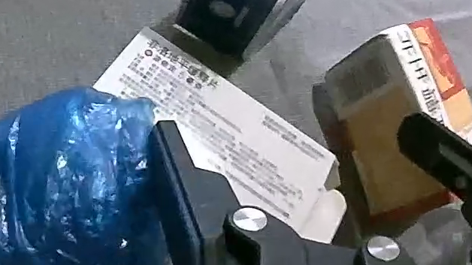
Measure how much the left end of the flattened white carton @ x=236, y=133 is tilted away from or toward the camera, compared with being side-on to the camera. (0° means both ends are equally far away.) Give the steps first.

Ends: left x=125, y=45; right x=345, y=221
Axis, right to left (right, down, forward): [-0.77, -0.62, -0.15]
Result: 10° toward

